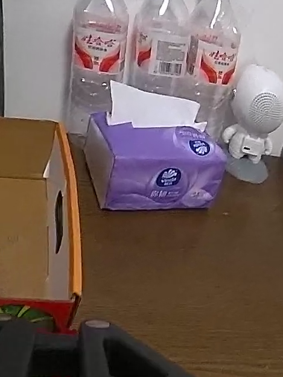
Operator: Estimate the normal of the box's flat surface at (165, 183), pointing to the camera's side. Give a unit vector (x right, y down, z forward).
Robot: [0.30, 0.58, -0.76]
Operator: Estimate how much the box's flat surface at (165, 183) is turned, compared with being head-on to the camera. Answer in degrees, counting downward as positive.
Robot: 37
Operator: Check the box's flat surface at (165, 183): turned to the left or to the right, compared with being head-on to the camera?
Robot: right
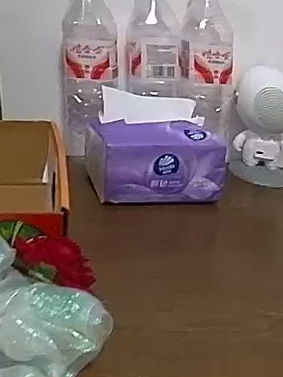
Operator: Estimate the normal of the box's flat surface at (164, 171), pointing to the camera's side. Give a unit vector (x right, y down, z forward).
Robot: [0.27, 0.35, -0.90]
